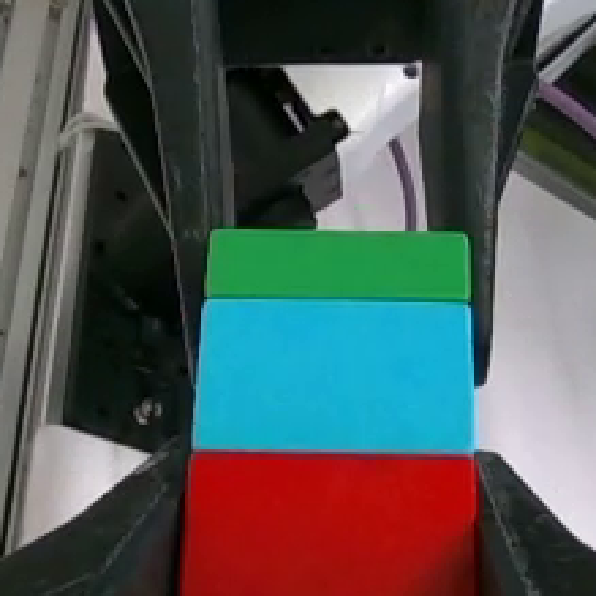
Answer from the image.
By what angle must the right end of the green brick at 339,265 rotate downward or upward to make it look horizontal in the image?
Turn it upward by 1°.
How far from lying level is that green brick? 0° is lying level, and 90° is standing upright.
38°.
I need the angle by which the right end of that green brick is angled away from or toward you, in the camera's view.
Toward me by 2°.
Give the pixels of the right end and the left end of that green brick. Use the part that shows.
470,266 and 208,264
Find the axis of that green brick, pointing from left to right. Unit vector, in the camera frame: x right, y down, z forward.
(1.00, 0.01, -0.07)
